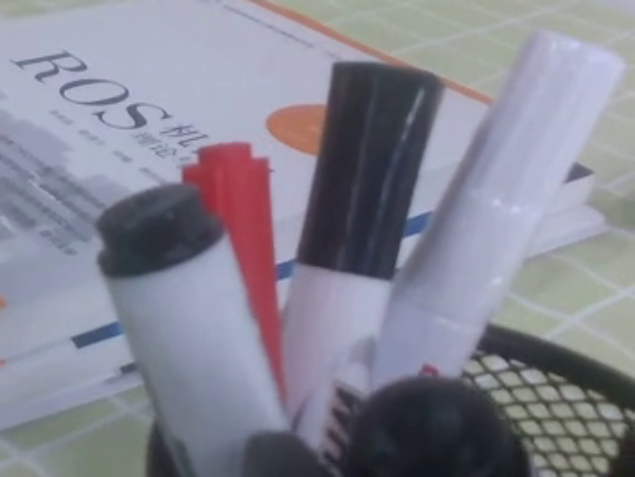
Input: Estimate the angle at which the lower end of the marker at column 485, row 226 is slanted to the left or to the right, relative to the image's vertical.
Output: 27° left
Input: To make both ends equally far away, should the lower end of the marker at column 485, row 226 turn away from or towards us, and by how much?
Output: Turn it 8° towards us
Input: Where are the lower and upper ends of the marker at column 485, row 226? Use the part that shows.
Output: column 398, row 399 and column 578, row 39
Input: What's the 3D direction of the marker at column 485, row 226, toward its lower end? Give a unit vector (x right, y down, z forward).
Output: [-0.38, 0.90, 0.19]
